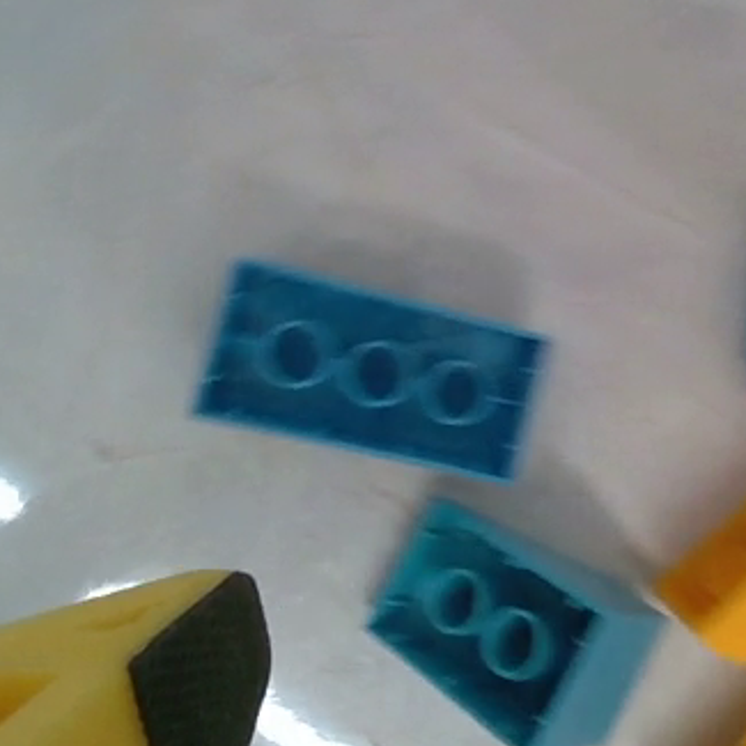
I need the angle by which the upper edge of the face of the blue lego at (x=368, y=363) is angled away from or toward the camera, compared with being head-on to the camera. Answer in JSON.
{"direction": "toward", "degrees": 1}

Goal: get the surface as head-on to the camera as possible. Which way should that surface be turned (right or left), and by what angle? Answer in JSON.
{"turn": "left", "degrees": 5}

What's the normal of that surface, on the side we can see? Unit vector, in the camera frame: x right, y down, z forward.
(0.09, 0.03, -1.00)

